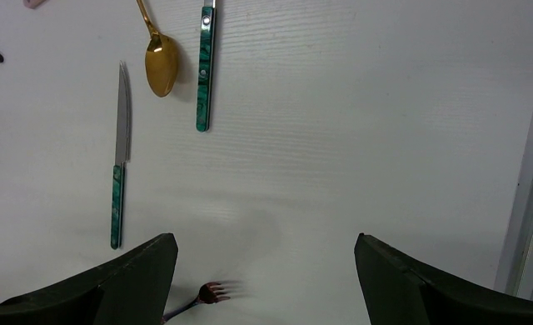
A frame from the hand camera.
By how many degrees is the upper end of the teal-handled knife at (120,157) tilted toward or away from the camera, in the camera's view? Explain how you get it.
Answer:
Ends: upper (127,62); lower (115,248)
Axis, lower to upper (right, down, forward): x=0.20, y=-0.96, z=-0.21
Result: 16° toward
